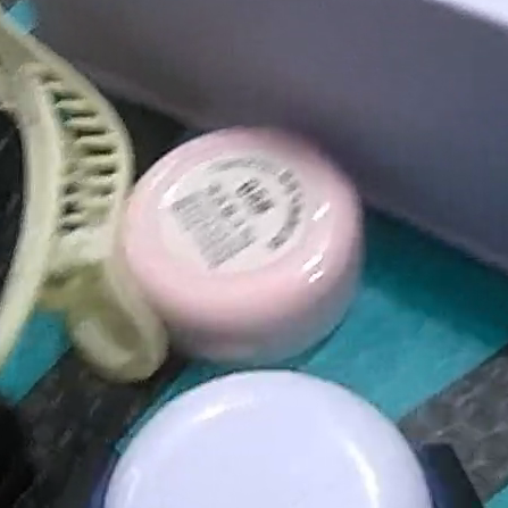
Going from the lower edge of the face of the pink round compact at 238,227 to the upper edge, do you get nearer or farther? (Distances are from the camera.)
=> Farther
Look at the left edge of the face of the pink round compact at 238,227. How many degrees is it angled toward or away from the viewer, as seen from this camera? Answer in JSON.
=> {"direction": "away", "degrees": 12}
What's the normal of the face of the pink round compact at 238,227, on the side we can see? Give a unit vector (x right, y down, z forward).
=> (-0.15, -0.54, -0.83)
